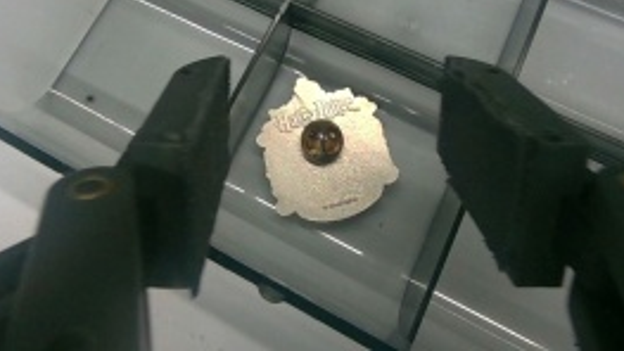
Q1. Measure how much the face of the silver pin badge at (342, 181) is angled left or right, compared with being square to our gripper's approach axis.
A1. Left by 6°.

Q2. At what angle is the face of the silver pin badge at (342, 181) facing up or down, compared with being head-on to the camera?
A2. Up by 6°.

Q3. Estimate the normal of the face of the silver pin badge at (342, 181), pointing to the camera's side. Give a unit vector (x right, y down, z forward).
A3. (-0.04, -0.12, -0.99)

